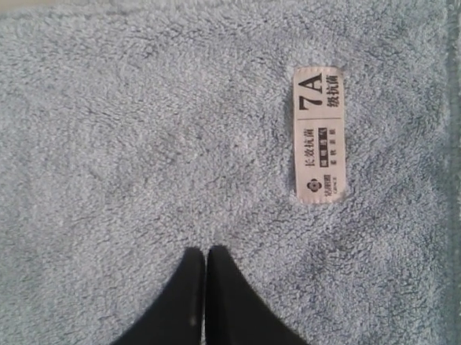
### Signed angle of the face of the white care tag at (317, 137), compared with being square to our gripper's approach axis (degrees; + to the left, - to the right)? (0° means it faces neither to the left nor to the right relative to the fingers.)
8

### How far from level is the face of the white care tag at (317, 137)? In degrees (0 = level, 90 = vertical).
1°

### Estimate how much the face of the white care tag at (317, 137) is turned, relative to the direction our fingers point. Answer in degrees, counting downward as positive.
-24

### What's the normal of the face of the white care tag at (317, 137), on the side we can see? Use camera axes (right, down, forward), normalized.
x=-0.05, y=-0.06, z=-1.00

